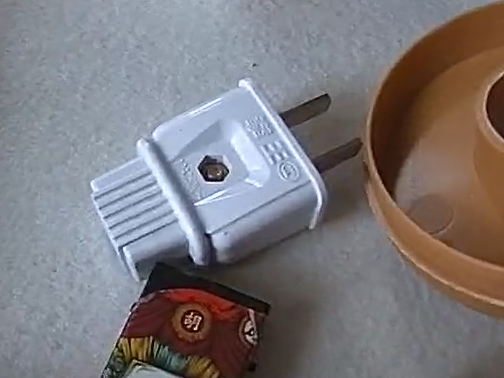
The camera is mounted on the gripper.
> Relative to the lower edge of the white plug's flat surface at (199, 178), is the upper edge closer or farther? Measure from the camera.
Farther.
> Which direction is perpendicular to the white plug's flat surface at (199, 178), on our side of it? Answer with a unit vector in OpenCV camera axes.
[0.02, -0.41, -0.91]
